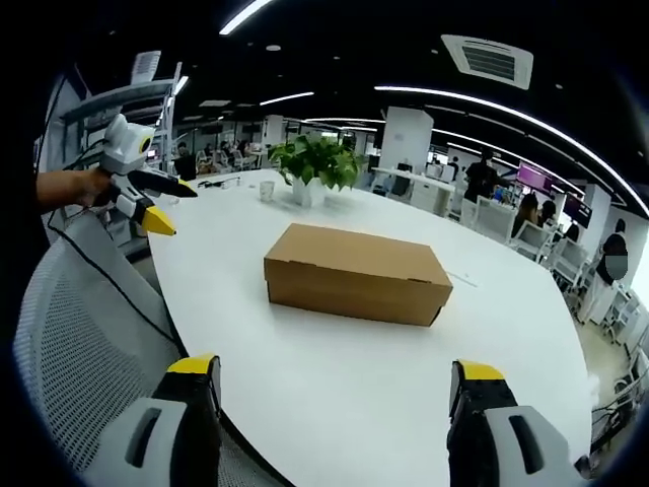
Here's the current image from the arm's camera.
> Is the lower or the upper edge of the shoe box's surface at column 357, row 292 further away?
lower
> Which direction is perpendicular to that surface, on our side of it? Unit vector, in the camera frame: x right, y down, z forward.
(-0.15, 0.44, -0.88)
